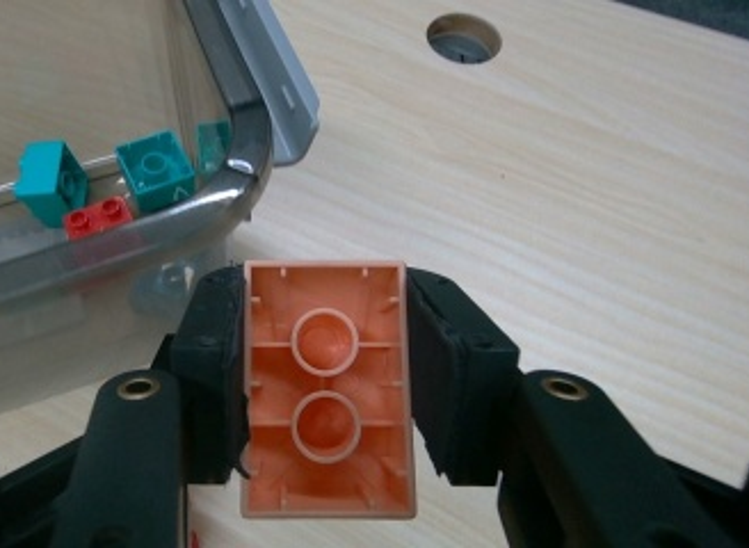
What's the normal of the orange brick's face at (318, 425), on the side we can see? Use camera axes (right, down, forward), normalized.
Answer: (0.16, -0.18, -0.97)
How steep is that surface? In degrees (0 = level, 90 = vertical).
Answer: 15°
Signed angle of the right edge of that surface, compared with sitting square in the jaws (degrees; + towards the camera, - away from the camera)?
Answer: 2
